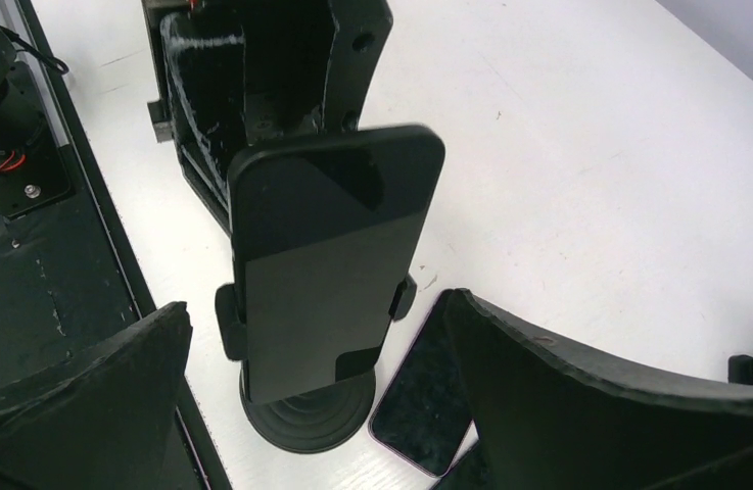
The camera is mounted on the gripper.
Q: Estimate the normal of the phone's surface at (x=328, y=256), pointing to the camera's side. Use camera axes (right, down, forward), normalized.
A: x=0.40, y=0.66, z=-0.64
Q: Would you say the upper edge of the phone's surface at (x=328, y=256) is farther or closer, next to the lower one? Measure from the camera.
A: closer
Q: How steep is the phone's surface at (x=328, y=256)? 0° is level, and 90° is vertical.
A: 69 degrees
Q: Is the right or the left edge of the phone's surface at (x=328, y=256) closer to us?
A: left
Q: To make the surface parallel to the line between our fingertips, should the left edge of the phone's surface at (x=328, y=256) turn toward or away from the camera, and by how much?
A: turn it away from the camera by 18 degrees
